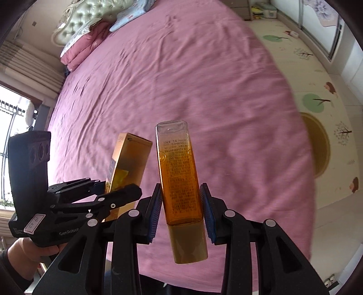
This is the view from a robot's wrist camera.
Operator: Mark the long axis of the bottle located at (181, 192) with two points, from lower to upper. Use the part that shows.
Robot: (192, 262) and (170, 120)
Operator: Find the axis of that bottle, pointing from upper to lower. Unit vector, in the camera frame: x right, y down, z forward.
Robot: x=0.15, y=0.93, z=-0.33
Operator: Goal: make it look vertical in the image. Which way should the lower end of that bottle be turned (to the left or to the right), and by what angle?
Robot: turn it left by 8°
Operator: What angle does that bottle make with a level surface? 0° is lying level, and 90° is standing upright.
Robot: 1°
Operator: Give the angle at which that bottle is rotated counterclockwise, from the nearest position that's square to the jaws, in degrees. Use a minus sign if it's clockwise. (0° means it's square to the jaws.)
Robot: 10
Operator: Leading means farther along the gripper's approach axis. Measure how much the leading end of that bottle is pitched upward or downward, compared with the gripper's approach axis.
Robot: up by 57°
